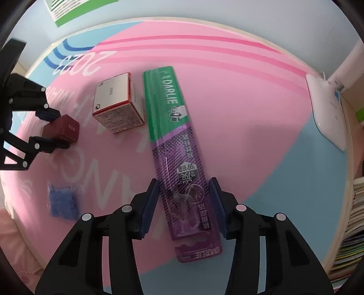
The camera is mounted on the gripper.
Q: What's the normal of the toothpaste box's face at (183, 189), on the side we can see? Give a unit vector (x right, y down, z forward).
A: (-0.08, -0.33, -0.94)
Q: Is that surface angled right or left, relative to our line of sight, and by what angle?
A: 4° left
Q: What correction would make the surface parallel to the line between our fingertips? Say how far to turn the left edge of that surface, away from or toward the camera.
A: turn it 4° toward the camera
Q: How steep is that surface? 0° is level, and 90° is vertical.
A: 3°
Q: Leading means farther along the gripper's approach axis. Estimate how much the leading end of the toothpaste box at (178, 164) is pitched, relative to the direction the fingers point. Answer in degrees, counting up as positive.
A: 56
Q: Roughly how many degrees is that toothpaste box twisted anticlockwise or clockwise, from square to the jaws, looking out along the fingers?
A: 16° anticlockwise
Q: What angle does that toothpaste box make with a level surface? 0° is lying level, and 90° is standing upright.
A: 3°
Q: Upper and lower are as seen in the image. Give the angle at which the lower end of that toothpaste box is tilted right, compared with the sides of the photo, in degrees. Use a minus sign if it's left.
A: 13
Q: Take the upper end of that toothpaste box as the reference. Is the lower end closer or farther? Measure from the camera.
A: closer
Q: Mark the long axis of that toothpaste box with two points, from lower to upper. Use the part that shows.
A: (202, 259) and (157, 67)
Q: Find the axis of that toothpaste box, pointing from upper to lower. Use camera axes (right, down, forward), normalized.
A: (0.22, 0.92, -0.33)
